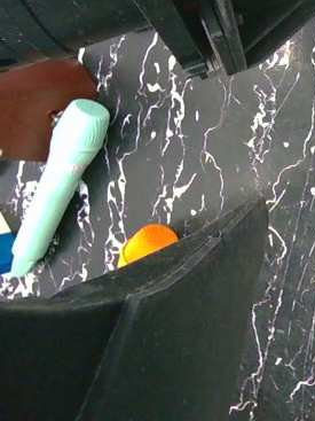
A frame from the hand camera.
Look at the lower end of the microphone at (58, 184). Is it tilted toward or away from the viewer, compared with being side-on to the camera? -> away from the viewer
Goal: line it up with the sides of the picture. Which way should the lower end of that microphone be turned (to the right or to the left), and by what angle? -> turn it to the right by 24 deg
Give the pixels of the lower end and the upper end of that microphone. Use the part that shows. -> (16, 276) and (95, 102)
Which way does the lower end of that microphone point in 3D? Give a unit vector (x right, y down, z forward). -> (-0.35, 0.71, 0.61)
